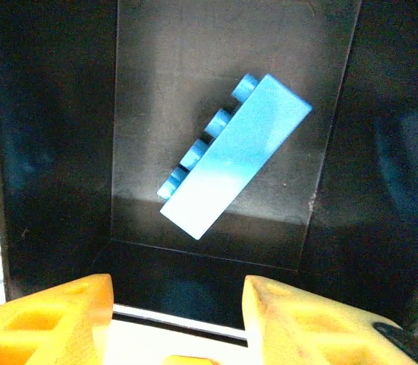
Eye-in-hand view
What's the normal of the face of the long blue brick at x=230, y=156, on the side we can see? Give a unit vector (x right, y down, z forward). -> [-0.09, 0.28, -0.95]
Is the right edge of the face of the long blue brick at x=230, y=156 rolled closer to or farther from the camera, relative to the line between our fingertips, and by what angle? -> closer by 11 degrees
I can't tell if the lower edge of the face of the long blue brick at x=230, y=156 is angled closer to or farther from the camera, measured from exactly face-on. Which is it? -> farther
